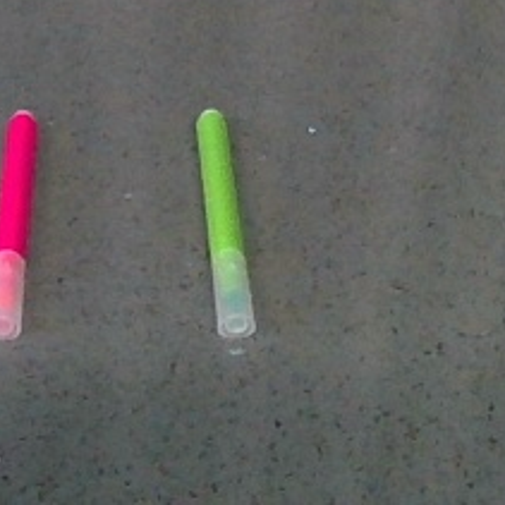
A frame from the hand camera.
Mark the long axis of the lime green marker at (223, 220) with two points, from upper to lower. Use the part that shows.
(209, 110) and (237, 337)
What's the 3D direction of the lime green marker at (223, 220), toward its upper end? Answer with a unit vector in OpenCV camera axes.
x=-0.11, y=-0.74, z=0.66
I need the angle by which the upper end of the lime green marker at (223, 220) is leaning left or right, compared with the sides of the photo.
7° left
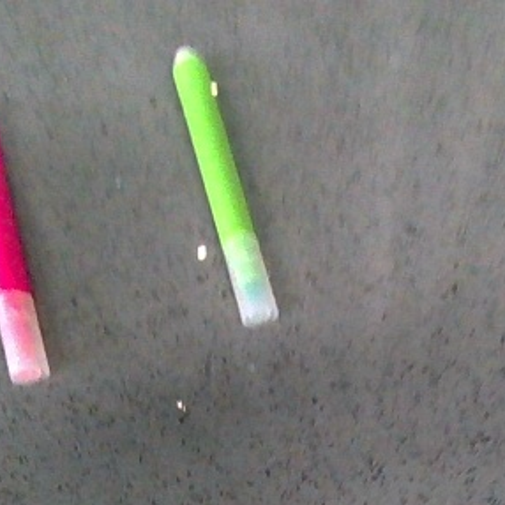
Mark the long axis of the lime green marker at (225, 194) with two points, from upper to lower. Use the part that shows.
(181, 47) and (264, 323)
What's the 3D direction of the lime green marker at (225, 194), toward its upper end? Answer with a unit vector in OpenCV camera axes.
x=-0.25, y=-0.83, z=0.49
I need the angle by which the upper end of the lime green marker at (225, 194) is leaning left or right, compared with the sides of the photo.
17° left
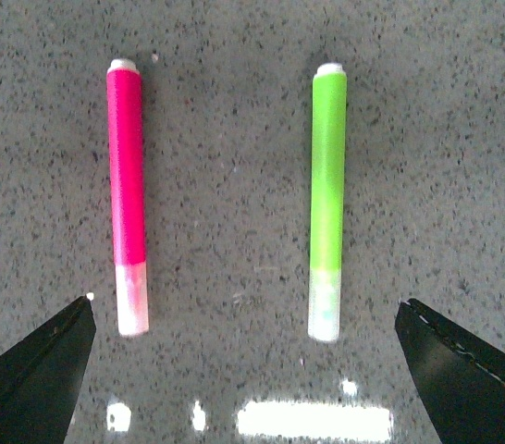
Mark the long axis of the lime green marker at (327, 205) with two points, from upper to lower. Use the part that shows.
(329, 63) and (324, 341)
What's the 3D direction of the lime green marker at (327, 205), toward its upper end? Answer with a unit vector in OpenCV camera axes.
x=0.01, y=-1.00, z=-0.04
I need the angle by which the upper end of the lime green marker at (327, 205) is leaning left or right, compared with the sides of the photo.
1° right
